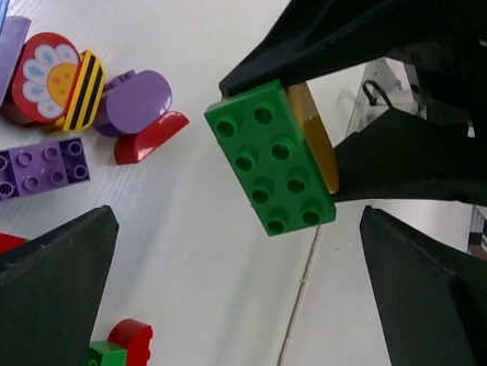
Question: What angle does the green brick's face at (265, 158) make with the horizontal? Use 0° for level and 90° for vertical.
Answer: 62°

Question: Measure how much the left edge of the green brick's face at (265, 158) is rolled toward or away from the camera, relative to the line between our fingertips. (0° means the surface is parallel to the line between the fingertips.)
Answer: away by 9°

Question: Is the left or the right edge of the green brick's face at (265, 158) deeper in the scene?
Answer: left

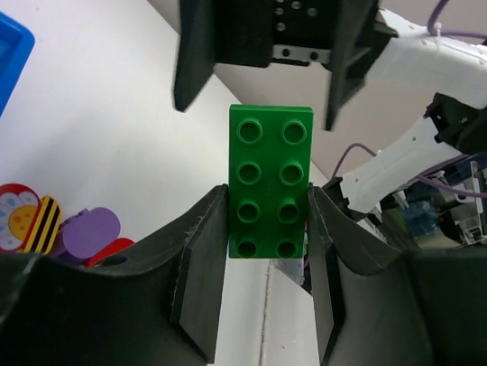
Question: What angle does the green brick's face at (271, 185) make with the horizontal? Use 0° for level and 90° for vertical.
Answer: 69°

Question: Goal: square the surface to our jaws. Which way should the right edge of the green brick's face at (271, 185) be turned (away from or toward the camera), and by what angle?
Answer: turn it toward the camera by 4°

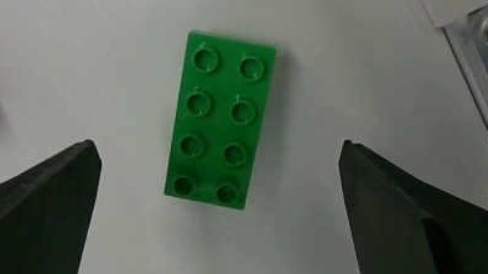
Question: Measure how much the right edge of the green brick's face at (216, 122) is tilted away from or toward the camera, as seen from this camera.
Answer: toward by 6°

